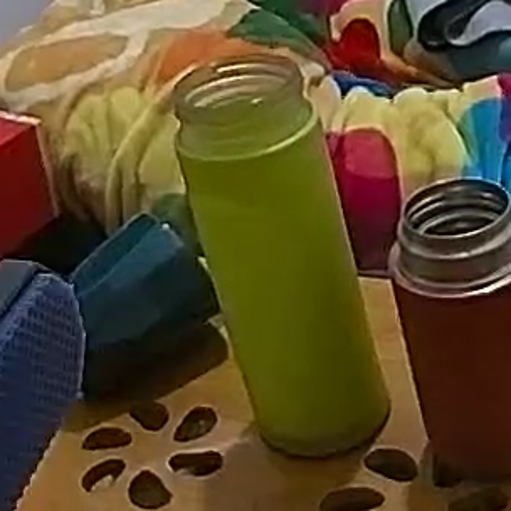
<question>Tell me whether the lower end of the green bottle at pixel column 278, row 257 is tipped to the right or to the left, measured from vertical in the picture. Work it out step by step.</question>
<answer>Ends: lower column 332, row 453; upper column 232, row 58
Result: right</answer>
